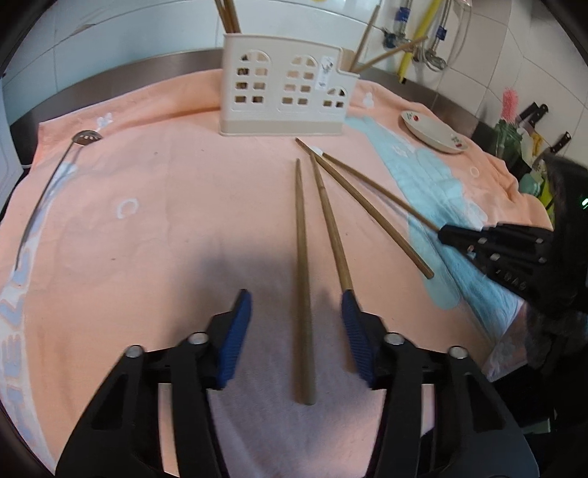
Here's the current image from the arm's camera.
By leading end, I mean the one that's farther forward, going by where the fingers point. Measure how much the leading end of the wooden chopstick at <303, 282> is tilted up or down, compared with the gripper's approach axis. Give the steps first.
Ends: upper <297, 158>; lower <308, 405>
Axis, lower to upper (right, down, forward): (-0.02, -0.79, 0.62)
Fingers: (0.00, -0.27, 0.96)
Result: 36 degrees up
